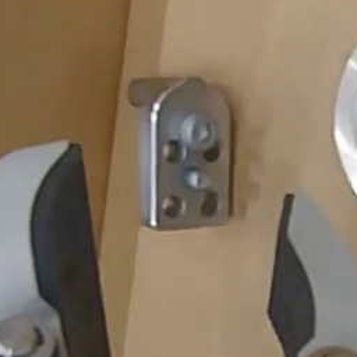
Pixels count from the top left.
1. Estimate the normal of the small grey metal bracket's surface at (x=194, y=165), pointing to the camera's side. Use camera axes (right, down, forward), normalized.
(0.21, 0.11, -0.97)
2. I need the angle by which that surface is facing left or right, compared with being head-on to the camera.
Right by 13°.
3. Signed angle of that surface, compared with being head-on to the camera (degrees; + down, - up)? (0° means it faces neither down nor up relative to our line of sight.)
6
